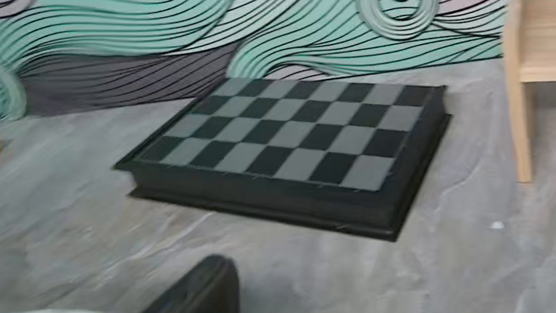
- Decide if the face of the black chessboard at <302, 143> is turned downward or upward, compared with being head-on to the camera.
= upward
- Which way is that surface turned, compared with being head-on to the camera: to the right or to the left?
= to the left
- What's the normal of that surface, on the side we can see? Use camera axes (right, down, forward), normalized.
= (-0.33, -0.74, -0.59)
